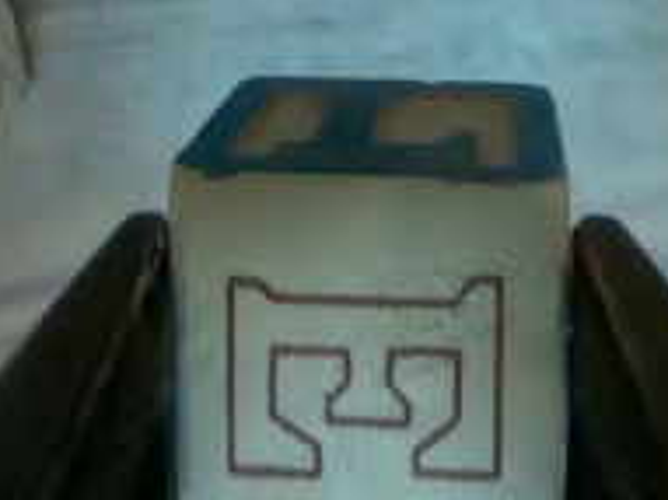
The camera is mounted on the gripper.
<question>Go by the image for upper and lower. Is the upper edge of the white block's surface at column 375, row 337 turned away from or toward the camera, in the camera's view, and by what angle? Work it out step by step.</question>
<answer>Normal (right, down, forward): (-0.09, 0.32, -0.94)
Result: 23° toward</answer>
